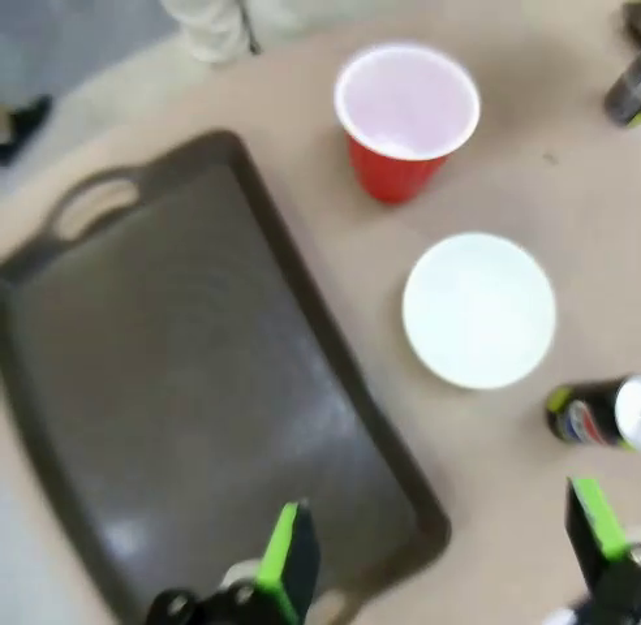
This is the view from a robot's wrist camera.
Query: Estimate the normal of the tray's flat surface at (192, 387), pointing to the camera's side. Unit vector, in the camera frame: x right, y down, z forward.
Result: (-0.04, -0.19, -0.98)
